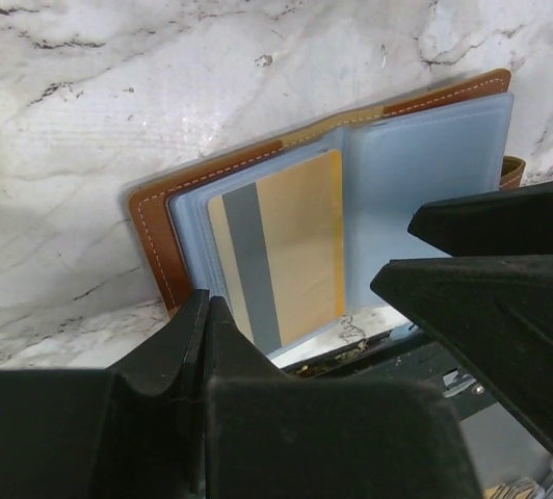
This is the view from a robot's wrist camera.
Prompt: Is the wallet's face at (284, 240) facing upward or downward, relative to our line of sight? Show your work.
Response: Normal (right, down, forward): (0.51, 0.45, -0.73)
Result: Down

